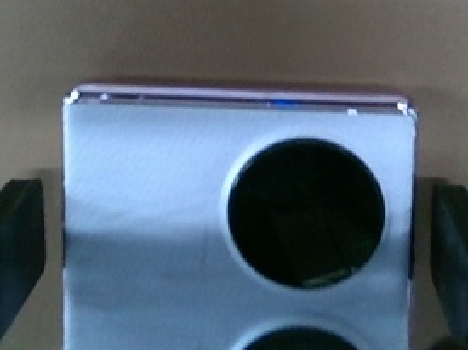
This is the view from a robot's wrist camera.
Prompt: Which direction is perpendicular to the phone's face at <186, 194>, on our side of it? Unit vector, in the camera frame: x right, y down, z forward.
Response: [-0.12, 0.35, -0.93]

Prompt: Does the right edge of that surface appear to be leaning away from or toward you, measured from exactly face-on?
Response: Toward.

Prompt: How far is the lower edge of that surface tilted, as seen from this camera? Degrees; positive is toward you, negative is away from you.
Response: -22

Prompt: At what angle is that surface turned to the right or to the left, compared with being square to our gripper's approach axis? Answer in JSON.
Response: {"direction": "left", "degrees": 3}

